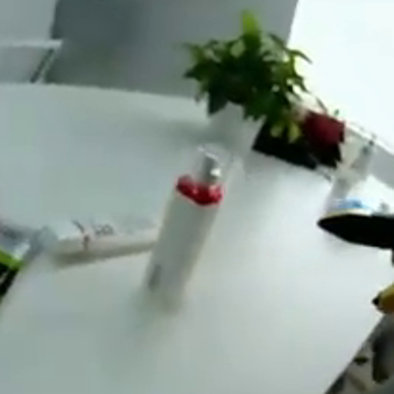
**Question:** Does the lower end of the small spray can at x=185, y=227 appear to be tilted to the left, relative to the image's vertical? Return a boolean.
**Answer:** True

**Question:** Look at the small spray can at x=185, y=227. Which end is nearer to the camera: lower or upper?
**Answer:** The upper end

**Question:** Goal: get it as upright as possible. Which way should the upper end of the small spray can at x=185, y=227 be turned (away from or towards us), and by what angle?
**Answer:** Turn it towards us by 4°

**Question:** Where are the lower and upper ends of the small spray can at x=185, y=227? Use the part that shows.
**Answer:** x=155, y=298 and x=213, y=155

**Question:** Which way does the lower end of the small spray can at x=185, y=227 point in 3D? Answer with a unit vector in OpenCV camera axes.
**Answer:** x=-0.36, y=0.89, z=0.29

